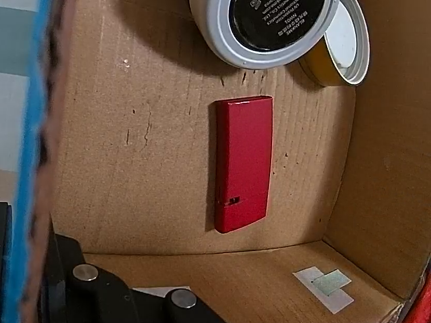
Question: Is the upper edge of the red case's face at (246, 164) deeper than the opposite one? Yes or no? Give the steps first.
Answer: Normal (right, down, forward): x=0.54, y=0.28, z=-0.79
Result: no

